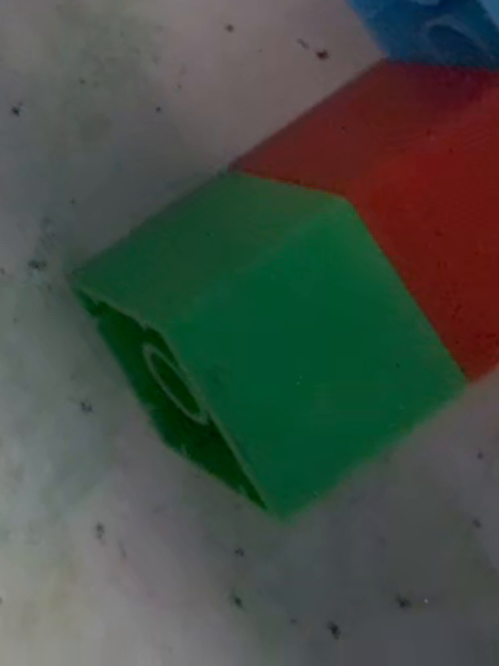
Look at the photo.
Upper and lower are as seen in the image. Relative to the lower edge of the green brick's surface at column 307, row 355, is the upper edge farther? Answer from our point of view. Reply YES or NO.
NO

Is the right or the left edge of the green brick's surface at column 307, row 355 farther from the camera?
right

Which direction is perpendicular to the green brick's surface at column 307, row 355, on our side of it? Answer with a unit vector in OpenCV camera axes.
x=0.54, y=0.19, z=-0.82

